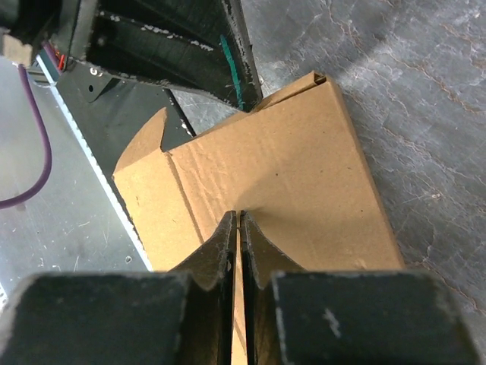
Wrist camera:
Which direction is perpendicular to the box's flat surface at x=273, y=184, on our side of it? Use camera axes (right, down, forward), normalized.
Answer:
(-0.22, 0.11, -0.97)
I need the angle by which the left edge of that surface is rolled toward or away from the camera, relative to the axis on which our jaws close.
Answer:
13° away.
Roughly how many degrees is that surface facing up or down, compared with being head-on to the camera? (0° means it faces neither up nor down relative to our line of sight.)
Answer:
7° down.
